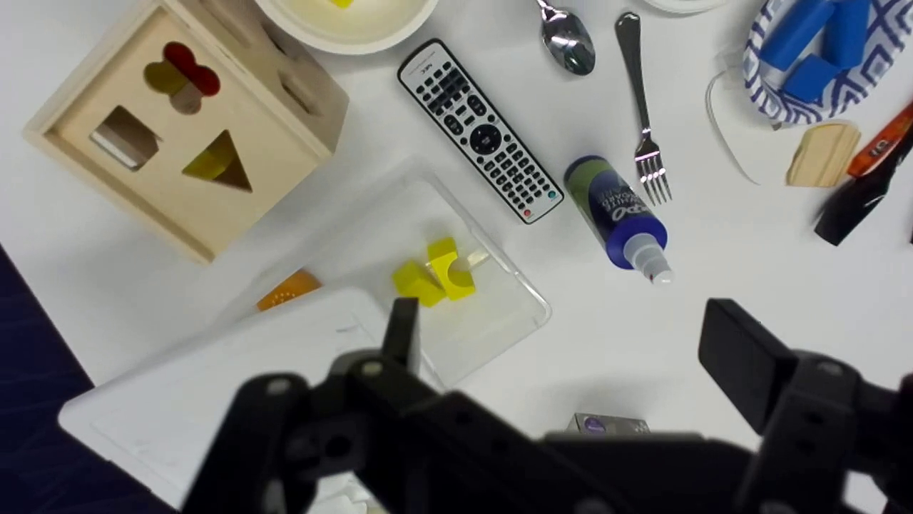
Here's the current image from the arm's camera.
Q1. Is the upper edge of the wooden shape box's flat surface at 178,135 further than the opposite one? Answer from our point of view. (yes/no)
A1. No

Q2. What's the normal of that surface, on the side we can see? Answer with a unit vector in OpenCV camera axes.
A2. (0.08, 0.55, -0.83)

